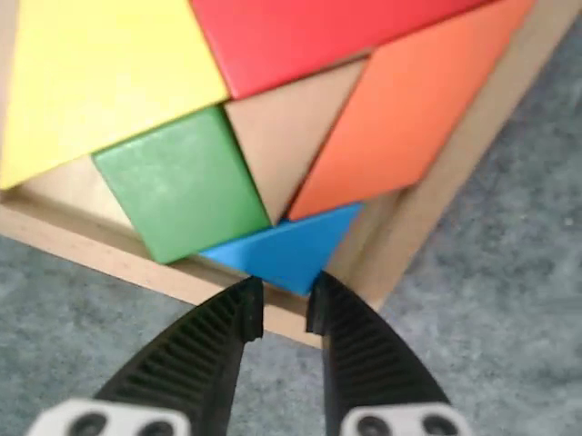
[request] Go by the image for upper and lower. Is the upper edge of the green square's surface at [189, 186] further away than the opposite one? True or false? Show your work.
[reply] Normal (right, down, forward): [-0.01, 0.45, -0.89]
Result: false
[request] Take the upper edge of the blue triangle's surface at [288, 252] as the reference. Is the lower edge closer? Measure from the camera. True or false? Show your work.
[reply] Normal (right, down, forward): [0.03, 0.53, -0.85]
Result: false
